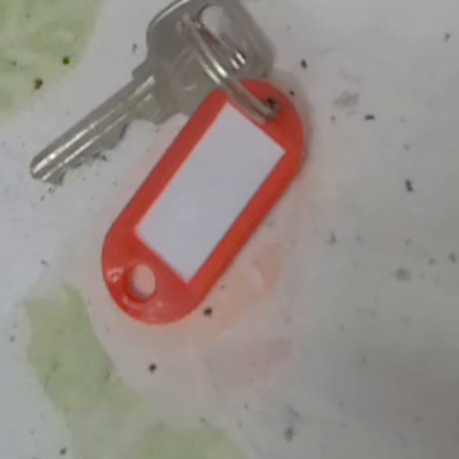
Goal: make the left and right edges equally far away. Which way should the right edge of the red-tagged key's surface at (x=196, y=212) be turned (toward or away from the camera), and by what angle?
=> Turn it away from the camera by 15 degrees
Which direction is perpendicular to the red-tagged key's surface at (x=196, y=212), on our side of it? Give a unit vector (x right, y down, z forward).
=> [-0.22, -0.03, -0.97]
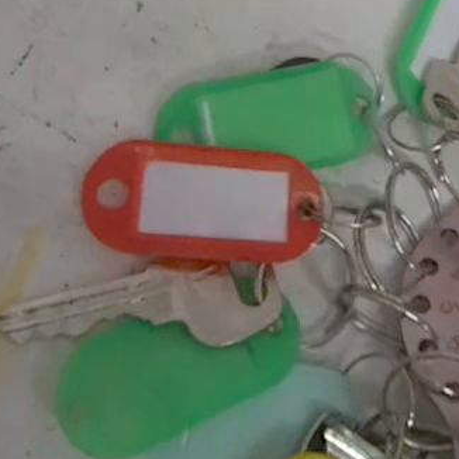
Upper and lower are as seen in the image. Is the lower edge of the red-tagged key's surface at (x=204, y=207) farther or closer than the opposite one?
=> Closer
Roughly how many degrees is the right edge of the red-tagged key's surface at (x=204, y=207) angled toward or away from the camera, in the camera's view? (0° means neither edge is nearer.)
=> Away by 6 degrees
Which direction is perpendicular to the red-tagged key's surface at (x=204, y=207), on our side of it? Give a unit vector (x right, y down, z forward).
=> [0.12, -0.12, -0.99]
